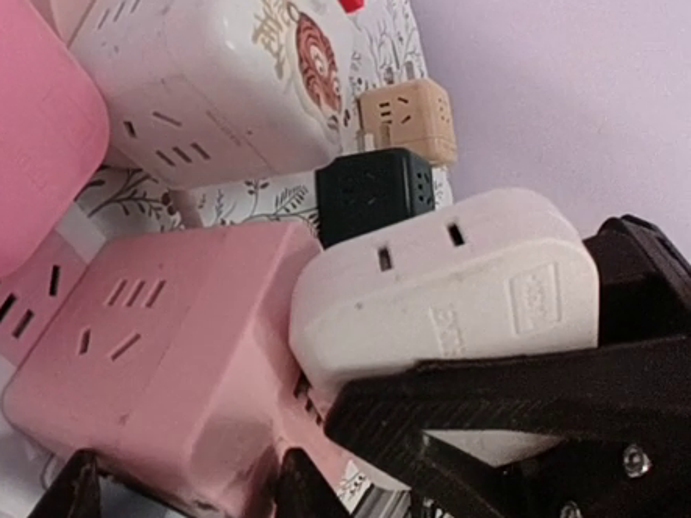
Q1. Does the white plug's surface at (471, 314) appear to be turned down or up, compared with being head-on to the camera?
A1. down

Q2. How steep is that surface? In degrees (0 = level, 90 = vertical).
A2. 69°

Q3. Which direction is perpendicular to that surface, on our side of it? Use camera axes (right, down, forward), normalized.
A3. (0.03, 0.55, -0.84)

